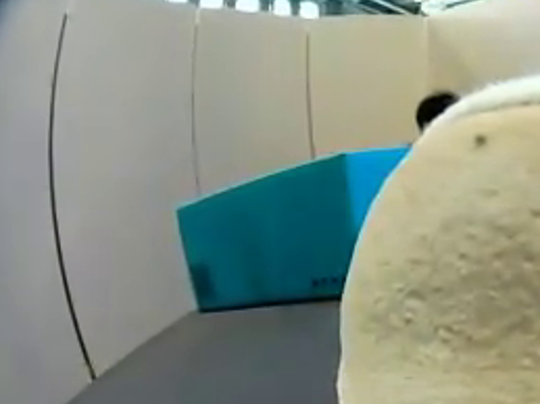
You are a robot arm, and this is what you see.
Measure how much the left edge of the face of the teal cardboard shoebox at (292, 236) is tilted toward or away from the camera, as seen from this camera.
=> 39° away from the camera
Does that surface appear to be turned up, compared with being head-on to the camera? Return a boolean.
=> false
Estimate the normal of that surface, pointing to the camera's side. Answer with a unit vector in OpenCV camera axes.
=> x=-0.66, y=0.18, z=-0.73
